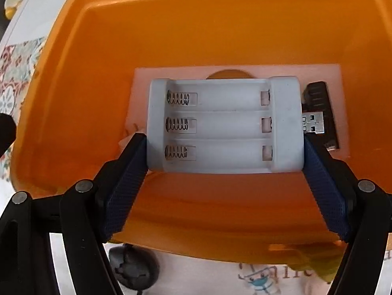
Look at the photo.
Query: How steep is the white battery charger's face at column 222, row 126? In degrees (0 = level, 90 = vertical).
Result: 10°.
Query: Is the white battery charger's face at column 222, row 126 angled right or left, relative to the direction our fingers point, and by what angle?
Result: 2° left.
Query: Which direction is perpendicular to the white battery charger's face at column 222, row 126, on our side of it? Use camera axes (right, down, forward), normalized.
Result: (-0.14, -0.05, -0.99)
